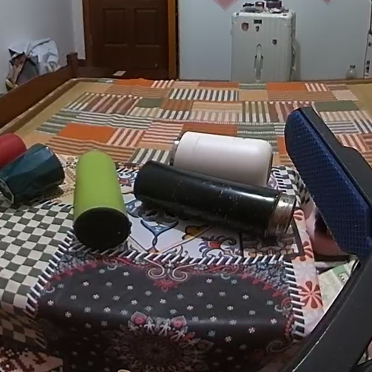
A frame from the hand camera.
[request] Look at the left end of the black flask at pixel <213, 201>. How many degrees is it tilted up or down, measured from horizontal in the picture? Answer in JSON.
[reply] {"direction": "up", "degrees": 15}
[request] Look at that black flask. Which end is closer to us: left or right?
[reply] the right end
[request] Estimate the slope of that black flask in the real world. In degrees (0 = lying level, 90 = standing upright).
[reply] 1°
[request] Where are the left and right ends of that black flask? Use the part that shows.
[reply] <135, 176> and <293, 220>
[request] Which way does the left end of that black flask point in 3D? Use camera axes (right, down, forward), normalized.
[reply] x=-0.87, y=-0.28, z=0.40
